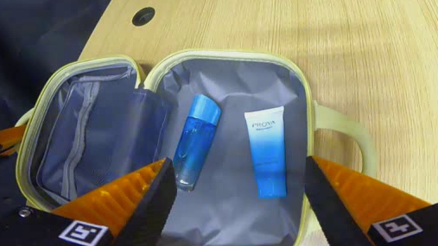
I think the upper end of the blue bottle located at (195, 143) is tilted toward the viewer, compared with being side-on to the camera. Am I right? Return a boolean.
False
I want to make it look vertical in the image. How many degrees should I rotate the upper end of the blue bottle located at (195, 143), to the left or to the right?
Turn it 16° left
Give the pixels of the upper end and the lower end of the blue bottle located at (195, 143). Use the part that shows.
(208, 96) and (182, 190)
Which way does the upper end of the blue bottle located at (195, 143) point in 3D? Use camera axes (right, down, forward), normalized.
[0.21, -0.94, 0.26]
